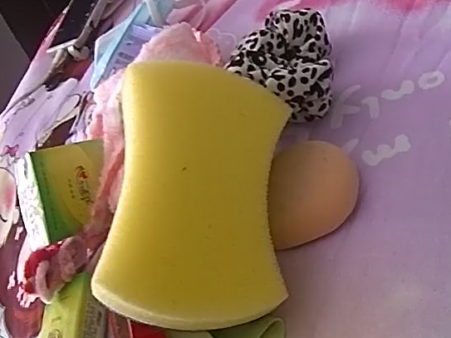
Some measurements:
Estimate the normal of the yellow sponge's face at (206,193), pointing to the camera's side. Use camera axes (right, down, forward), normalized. [0.30, -0.36, -0.88]
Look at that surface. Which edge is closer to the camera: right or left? left
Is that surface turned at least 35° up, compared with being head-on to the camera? no
